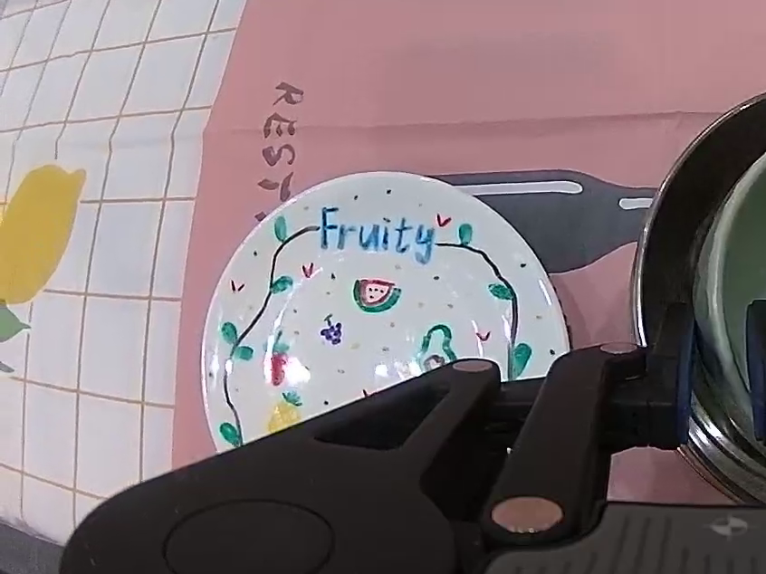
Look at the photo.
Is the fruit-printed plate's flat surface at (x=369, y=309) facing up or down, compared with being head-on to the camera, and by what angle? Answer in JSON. {"direction": "up", "degrees": 13}
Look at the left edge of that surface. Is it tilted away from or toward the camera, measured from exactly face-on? away
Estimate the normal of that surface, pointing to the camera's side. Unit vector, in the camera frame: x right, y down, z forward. x=-0.34, y=-0.24, z=-0.91
